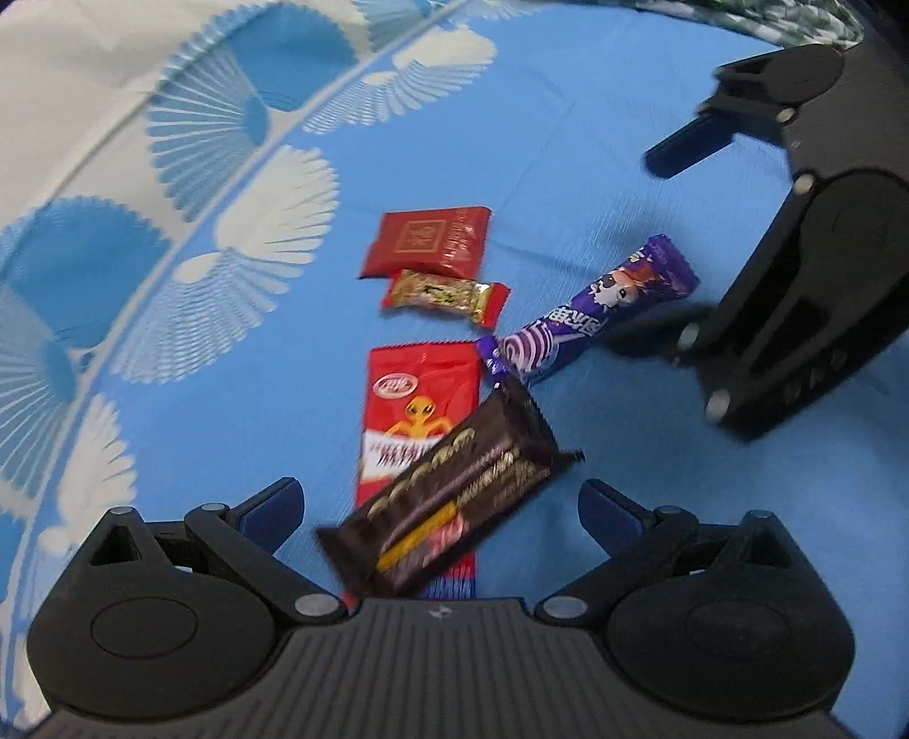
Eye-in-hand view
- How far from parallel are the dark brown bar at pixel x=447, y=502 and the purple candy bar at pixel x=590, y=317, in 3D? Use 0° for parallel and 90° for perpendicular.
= 23°
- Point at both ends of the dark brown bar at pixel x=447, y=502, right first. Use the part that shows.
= x=548, y=412 and x=342, y=586
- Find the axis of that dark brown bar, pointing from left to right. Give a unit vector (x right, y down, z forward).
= [0.75, -0.63, 0.19]
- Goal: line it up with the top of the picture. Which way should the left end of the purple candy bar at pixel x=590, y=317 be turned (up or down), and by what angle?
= turn it 35° up
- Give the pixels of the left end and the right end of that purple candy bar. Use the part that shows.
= x=497, y=380 and x=682, y=252
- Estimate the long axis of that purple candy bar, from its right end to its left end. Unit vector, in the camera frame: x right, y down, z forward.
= [-0.80, 0.56, 0.20]
